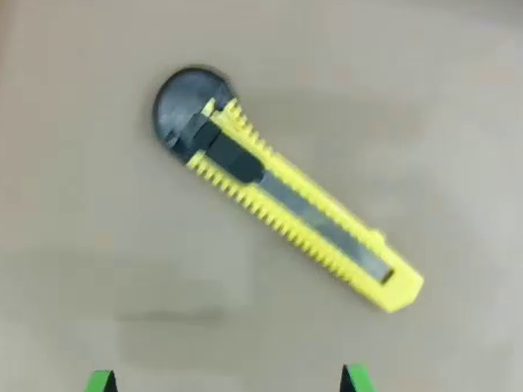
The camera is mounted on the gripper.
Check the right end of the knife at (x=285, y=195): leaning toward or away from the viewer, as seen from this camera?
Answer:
Away from the viewer
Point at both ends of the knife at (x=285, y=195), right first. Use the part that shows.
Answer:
(x=408, y=307) and (x=156, y=91)
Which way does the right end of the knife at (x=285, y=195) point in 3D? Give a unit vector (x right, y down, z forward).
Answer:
[0.76, 0.63, 0.18]
